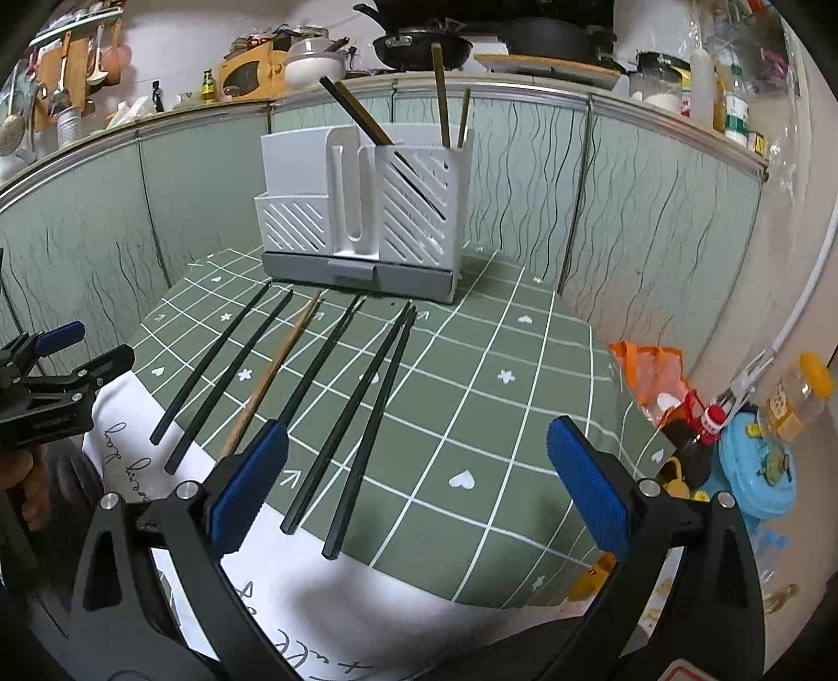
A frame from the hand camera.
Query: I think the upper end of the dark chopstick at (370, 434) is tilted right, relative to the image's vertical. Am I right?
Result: Yes.
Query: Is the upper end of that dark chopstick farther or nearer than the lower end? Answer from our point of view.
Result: Farther.
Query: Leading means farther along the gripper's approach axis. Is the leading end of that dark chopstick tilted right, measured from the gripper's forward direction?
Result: Yes.
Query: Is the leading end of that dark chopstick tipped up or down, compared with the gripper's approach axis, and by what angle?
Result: 23 deg up.
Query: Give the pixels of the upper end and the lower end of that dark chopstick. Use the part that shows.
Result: (414, 307) and (328, 559)
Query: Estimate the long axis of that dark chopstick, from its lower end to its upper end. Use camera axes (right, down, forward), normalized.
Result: x=0.18, y=-0.62, z=0.76
